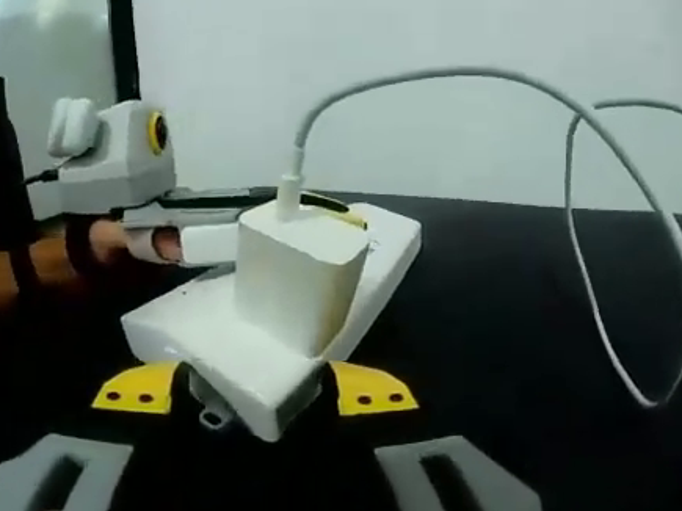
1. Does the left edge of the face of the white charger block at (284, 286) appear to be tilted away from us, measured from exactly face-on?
Yes
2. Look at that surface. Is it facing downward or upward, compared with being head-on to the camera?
Downward
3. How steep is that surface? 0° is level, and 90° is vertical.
90 degrees
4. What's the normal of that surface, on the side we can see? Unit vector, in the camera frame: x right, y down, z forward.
[-0.49, 0.37, -0.79]
